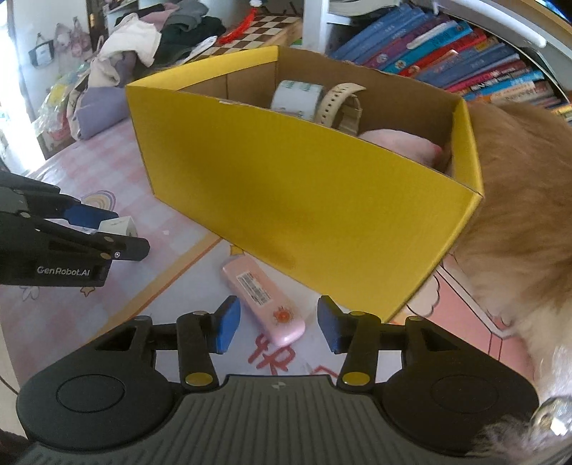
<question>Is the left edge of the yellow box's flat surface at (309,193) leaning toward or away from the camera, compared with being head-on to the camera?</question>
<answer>away</answer>
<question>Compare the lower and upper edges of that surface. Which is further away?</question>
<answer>lower</answer>
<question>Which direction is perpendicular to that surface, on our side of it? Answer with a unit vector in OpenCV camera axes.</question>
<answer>[-0.53, 0.61, -0.59]</answer>
